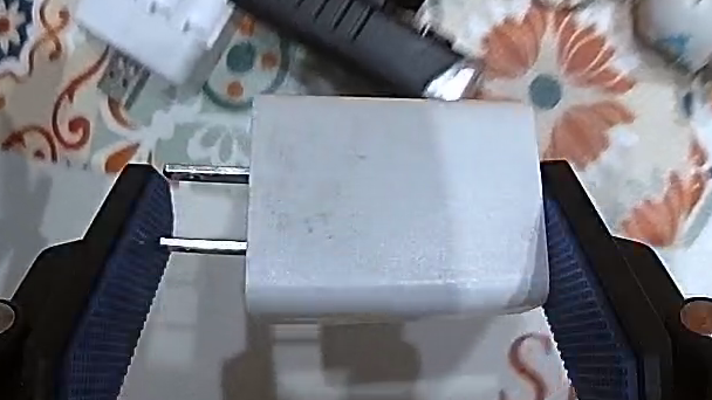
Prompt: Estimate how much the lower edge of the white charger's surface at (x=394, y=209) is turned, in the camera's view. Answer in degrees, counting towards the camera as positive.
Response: 12

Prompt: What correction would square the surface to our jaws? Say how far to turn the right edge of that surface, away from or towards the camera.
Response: Turn it towards the camera by 1°.

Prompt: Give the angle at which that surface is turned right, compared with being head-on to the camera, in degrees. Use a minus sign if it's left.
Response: 5

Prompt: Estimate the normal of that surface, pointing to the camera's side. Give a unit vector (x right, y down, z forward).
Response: [0.04, -0.21, -0.98]

